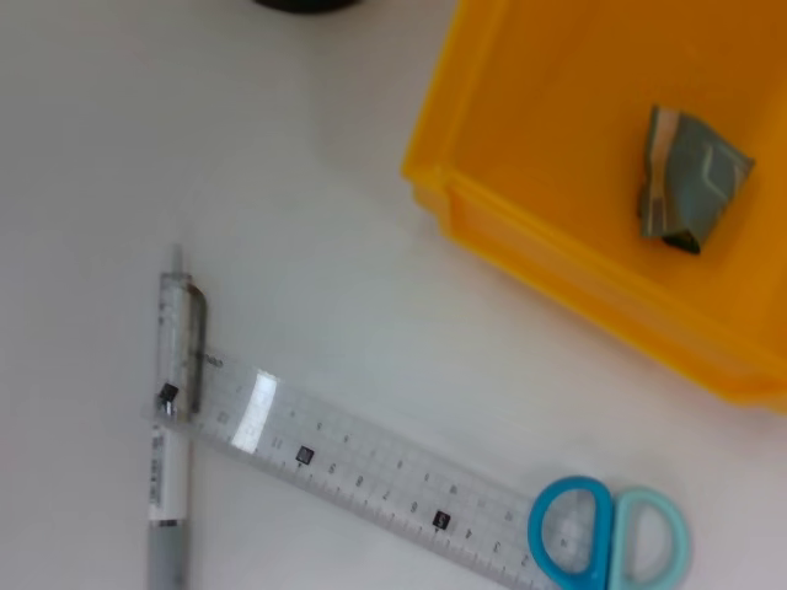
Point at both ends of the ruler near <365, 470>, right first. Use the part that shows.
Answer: <563, 569> and <174, 376>
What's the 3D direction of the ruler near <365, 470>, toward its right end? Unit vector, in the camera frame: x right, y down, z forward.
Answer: [0.90, 0.42, -0.13]
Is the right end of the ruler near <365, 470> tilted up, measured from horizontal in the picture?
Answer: no
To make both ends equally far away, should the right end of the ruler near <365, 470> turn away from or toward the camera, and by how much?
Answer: turn it away from the camera by 4 degrees
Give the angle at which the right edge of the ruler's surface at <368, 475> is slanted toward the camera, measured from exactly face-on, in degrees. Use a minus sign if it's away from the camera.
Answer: 2
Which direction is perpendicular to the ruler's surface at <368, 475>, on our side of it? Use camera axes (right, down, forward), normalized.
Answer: [-0.01, -0.28, -0.96]
